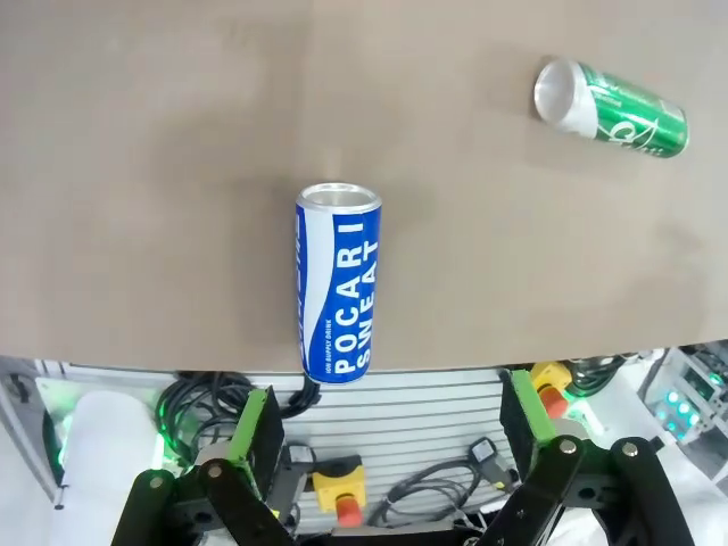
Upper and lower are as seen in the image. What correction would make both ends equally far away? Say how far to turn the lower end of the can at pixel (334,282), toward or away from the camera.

Turn it toward the camera by 31 degrees

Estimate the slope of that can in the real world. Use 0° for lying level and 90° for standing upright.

0 degrees

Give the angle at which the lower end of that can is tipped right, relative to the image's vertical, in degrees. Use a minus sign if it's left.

0

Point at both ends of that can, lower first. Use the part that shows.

(335,382) and (335,182)

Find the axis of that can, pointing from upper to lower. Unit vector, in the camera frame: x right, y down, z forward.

x=-0.03, y=0.88, z=0.47

